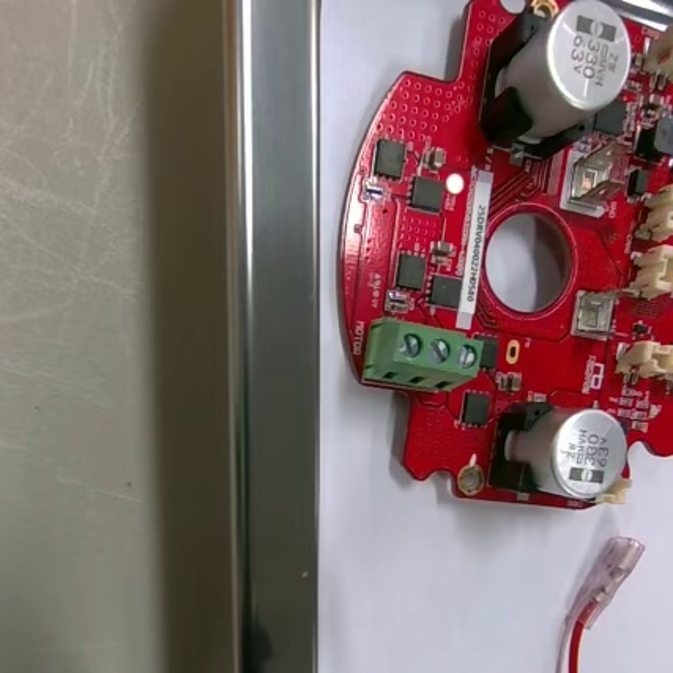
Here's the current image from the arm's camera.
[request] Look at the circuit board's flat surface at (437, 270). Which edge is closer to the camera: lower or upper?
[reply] lower
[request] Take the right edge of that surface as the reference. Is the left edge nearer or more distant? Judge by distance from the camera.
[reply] nearer
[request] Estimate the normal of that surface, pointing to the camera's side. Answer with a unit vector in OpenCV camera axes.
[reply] x=0.34, y=-0.09, z=-0.94
